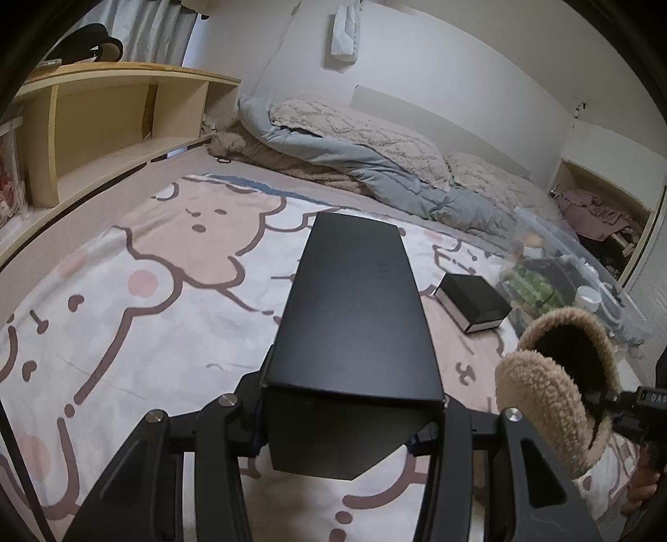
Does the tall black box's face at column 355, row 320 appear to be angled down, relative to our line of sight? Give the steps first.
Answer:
Normal (right, down, forward): (0.13, -0.81, -0.57)
Result: Nope
